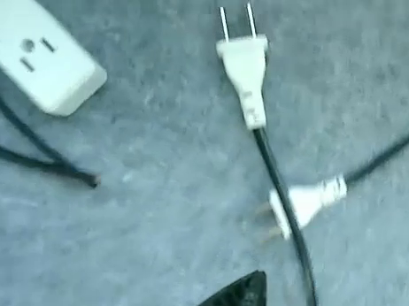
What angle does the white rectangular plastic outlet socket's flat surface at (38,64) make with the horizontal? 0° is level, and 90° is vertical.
20°
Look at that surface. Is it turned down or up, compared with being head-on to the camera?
up
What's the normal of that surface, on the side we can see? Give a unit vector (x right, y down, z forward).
(0.10, -0.28, -0.96)
